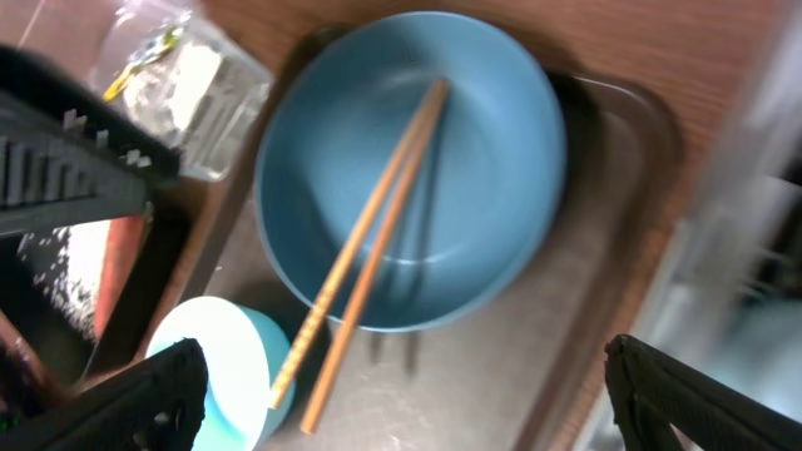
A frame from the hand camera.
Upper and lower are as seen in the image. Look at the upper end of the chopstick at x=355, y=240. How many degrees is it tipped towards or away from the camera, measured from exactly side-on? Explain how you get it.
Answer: Ends: upper x=437, y=84; lower x=269, y=406
Axis, lower to upper (right, down, forward): x=0.43, y=-0.87, z=0.26
Result: Away by 12°
